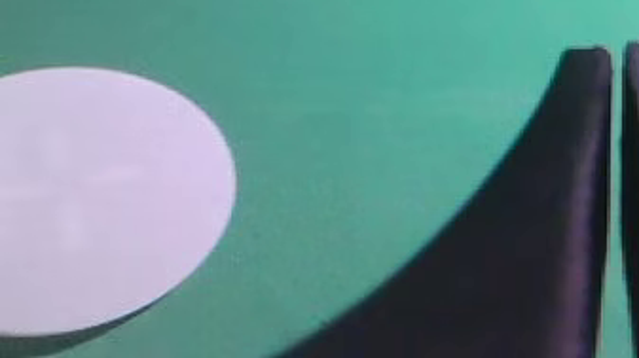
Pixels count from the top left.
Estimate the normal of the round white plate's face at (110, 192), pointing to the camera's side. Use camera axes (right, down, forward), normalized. x=0.15, y=-0.63, z=-0.76
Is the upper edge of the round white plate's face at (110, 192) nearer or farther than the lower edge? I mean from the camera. Farther.
